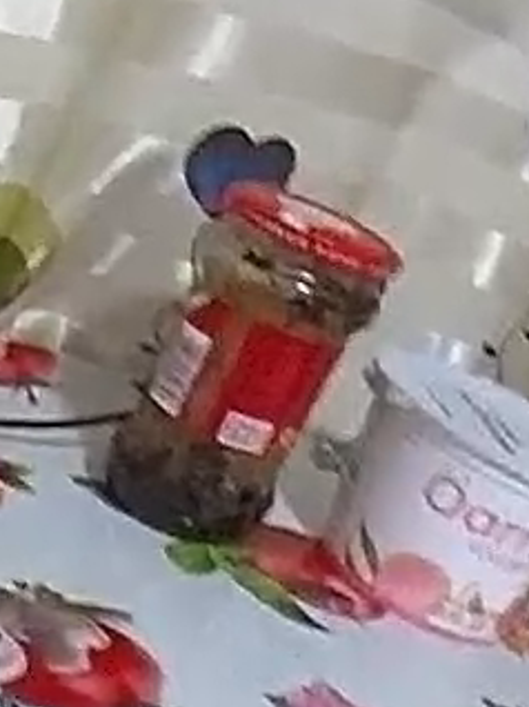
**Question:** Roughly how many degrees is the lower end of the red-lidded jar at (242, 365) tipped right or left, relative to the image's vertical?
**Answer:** Left by 21 degrees

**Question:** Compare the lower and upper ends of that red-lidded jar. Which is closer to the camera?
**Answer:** The upper end

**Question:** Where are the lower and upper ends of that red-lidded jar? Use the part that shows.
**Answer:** (178, 534) and (308, 199)

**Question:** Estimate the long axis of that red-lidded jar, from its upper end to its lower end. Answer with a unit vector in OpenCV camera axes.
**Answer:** (-0.34, 0.90, 0.27)

